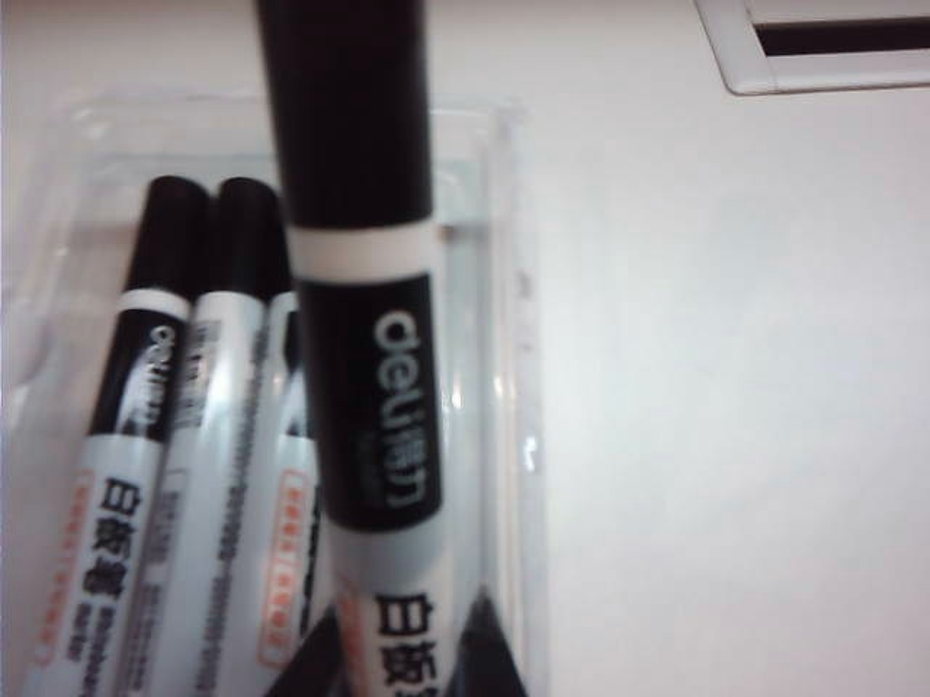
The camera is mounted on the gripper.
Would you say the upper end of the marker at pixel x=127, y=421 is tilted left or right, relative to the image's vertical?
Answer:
Right
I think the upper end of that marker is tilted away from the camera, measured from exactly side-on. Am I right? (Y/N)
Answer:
Y
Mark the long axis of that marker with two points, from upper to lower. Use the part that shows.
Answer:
x=179, y=178 and x=72, y=696
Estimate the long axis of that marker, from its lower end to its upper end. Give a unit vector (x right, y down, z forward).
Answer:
[-0.01, -0.91, 0.42]
